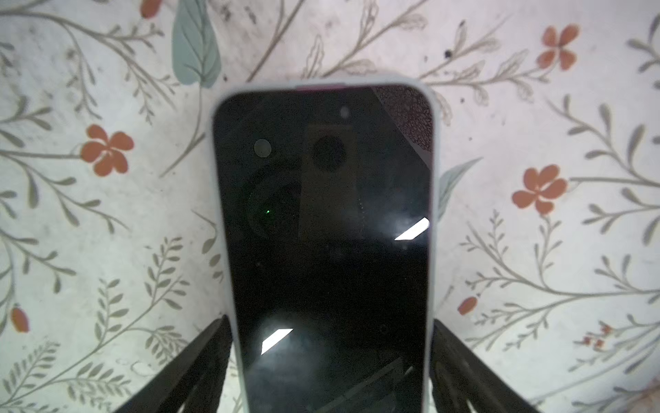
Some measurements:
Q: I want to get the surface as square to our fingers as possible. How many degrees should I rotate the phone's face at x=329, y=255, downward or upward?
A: turn it 16° downward
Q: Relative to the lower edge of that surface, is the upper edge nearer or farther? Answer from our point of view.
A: nearer
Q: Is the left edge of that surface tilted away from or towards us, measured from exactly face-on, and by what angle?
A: 0°
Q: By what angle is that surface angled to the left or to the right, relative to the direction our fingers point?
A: 1° to the left
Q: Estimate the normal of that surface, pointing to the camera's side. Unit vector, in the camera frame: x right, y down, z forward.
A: [0.00, 0.21, -0.98]
